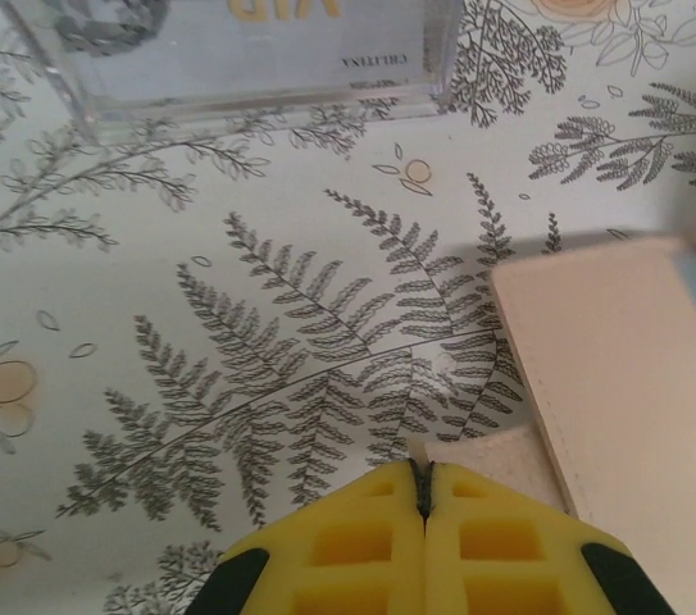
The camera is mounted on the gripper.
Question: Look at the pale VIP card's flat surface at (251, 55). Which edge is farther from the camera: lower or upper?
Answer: lower

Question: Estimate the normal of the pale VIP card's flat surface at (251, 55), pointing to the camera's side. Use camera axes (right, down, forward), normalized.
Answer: x=0.12, y=0.73, z=-0.68

